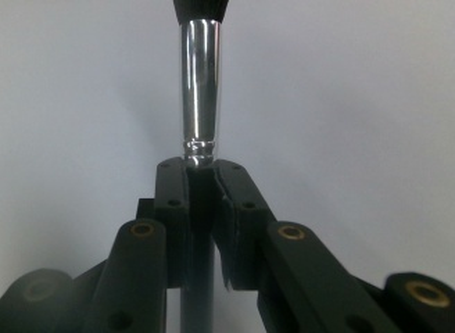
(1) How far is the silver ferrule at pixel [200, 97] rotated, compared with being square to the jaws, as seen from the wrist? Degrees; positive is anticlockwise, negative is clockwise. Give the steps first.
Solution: Ends: upper [201, 19]; lower [200, 167]
Axis, lower to upper (right, down, forward): [0.02, -0.98, -0.19]
Fingers: [-0.18, -0.31, 0.93]
Result: 1
